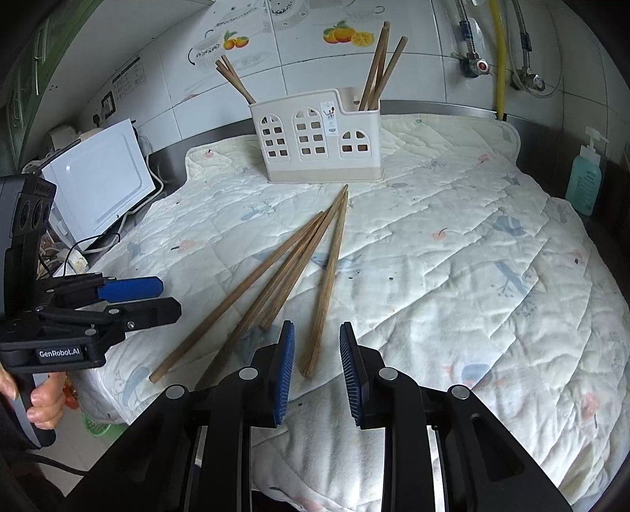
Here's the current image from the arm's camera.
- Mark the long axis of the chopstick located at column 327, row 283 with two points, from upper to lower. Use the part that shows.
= column 347, row 189 and column 306, row 377
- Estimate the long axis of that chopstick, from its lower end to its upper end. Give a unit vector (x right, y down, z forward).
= [0.19, -0.64, 0.75]
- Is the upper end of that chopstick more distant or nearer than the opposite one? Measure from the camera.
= more distant
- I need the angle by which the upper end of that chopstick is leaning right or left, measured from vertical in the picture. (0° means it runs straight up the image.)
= right by 12°
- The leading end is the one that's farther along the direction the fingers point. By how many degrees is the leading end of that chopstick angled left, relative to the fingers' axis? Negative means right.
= -13
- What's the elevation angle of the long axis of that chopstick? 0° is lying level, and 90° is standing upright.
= 0°
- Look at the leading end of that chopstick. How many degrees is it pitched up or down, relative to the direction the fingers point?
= up by 29°
